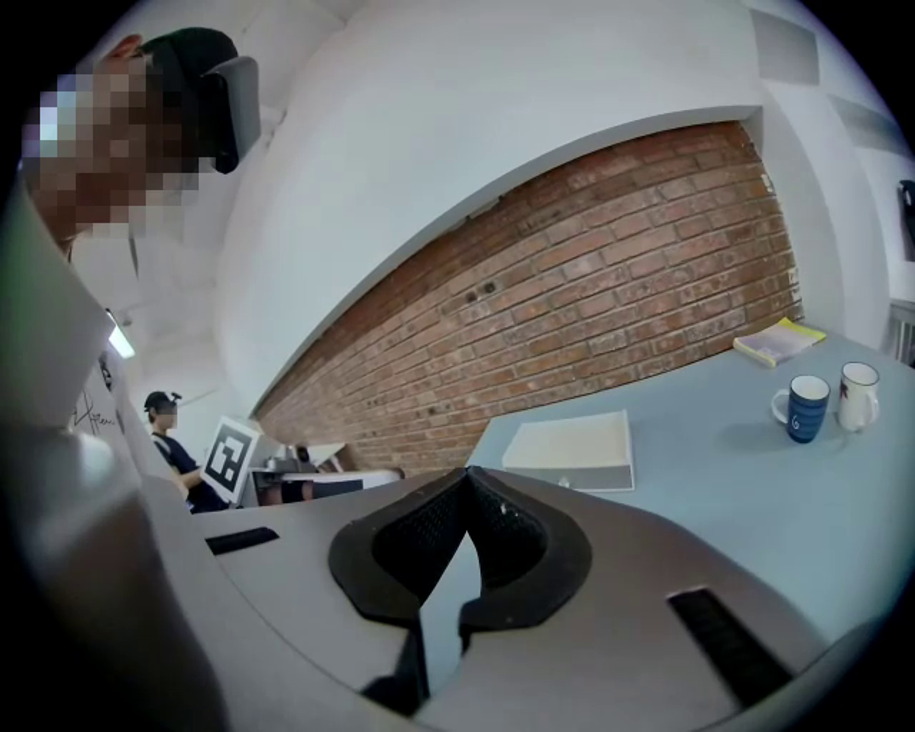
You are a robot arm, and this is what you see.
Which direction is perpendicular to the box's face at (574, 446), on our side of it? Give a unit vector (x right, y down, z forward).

(-0.46, -0.87, -0.20)

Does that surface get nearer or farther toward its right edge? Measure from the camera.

nearer

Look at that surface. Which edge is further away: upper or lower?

upper

